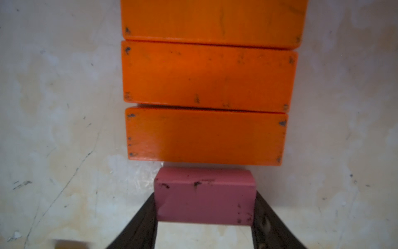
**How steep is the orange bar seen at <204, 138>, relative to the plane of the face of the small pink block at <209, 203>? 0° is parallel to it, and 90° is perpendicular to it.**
0°

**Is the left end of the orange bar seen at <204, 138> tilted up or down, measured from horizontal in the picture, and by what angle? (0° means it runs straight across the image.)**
Up by 2°

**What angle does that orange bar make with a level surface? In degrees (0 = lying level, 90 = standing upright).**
1°

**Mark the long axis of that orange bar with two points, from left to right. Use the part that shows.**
<123, 136> and <288, 140>

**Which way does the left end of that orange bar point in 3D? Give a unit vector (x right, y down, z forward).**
[-1.00, -0.02, 0.02]

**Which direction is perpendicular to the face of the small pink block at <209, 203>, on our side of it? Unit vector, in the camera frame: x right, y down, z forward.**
[-0.03, 0.16, -0.99]

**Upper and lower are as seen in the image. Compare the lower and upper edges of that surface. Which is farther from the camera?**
Lower

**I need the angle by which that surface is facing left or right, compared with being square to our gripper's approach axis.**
Left by 1°

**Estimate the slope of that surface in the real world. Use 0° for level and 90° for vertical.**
2°

